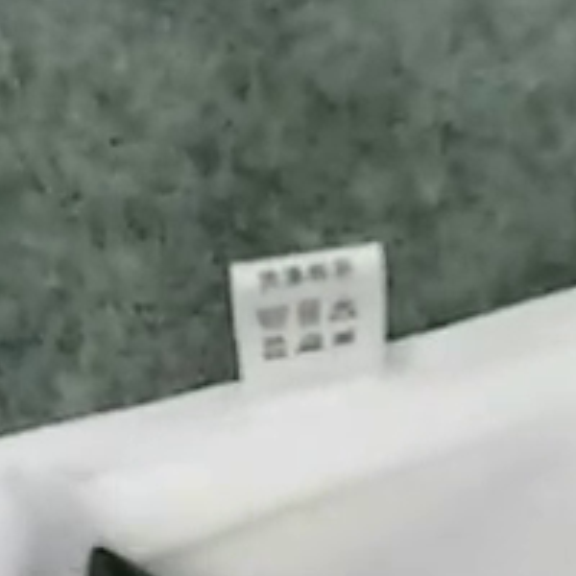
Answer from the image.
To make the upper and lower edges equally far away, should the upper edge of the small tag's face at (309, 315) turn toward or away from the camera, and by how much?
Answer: turn it 3 deg away from the camera
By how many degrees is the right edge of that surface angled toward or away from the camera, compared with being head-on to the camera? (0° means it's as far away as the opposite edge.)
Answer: 8 deg away from the camera
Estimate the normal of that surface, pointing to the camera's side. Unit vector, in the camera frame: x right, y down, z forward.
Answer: (0.13, 0.02, -0.99)
